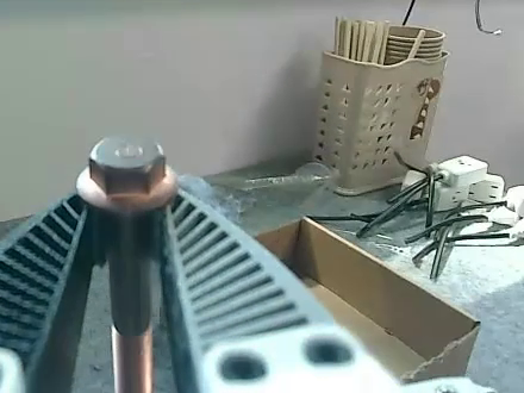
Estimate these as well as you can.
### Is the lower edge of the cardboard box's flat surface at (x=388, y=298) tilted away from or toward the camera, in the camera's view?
Away.

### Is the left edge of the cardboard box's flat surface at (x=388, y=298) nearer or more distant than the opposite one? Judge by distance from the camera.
More distant.

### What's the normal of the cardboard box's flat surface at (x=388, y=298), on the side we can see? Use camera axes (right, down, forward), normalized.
x=-0.72, y=0.20, z=-0.67

